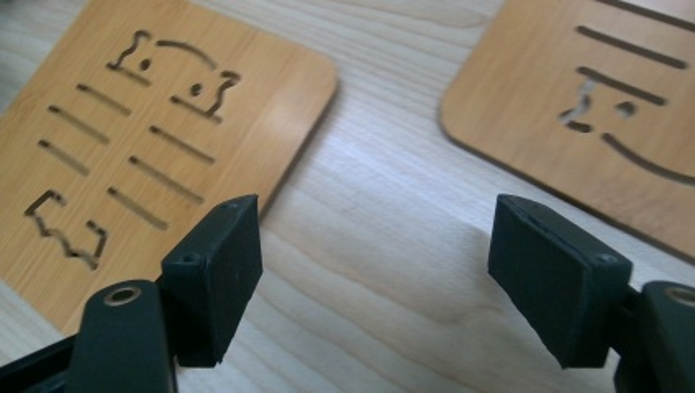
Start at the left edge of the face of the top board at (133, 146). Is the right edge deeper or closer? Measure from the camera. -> Closer
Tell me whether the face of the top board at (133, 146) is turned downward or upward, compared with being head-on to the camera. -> Up
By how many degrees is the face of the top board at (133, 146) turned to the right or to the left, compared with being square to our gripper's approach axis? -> 14° left
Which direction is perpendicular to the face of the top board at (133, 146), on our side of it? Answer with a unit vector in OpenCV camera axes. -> (-0.19, -0.26, -0.95)
